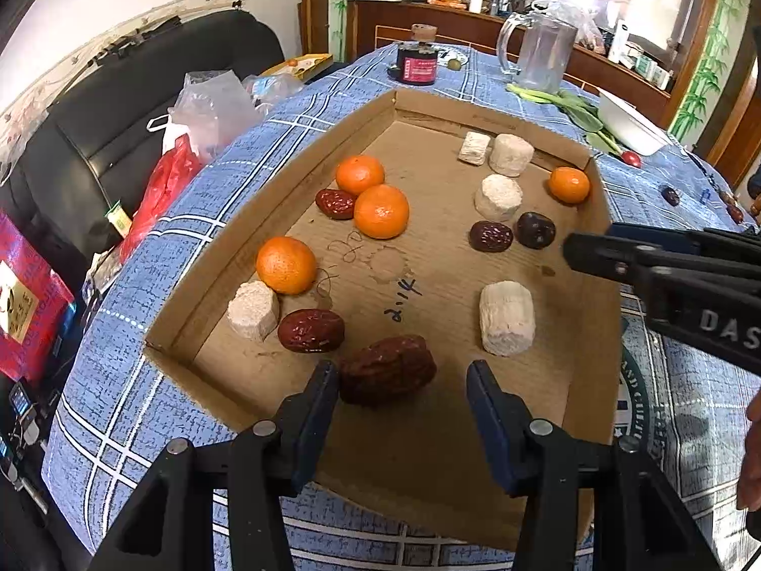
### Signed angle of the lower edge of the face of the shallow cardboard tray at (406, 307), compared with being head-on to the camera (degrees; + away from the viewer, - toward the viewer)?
-30

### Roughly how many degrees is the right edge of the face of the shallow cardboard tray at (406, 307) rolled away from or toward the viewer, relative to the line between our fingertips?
4 degrees away.

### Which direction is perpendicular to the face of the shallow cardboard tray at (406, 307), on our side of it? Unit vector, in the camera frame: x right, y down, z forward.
x=0.02, y=-0.56, z=-0.83

